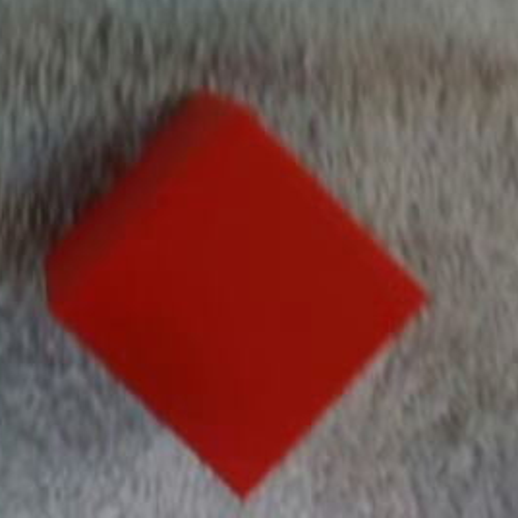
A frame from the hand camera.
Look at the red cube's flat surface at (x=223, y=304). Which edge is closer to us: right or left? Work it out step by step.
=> Normal (right, down, forward): (0.21, 0.22, -0.95)
Result: the left edge
